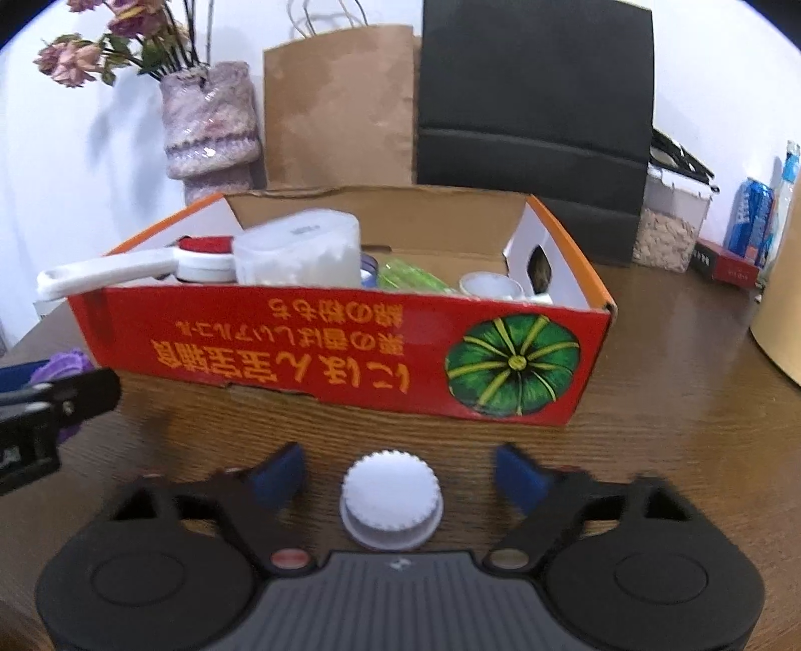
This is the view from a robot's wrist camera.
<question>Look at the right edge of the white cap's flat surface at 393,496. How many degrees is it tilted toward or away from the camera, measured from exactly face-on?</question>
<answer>1° toward</answer>
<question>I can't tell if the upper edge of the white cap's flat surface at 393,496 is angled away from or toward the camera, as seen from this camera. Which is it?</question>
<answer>away</answer>
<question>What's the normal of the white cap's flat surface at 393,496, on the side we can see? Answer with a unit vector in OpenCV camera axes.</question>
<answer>x=0.00, y=-0.83, z=-0.55</answer>
